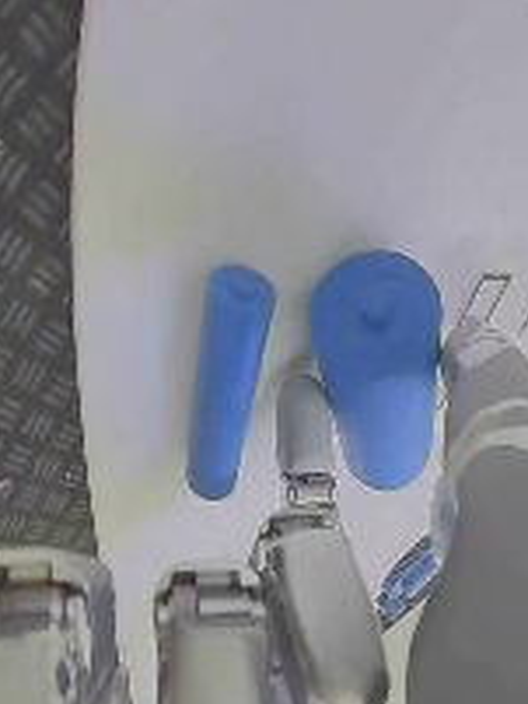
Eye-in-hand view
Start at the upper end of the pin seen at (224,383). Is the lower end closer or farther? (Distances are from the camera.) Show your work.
Ends: lower (209,500); upper (243,266)
Axis, upper to lower (right, down, forward): x=-0.20, y=0.82, z=0.54
Result: farther

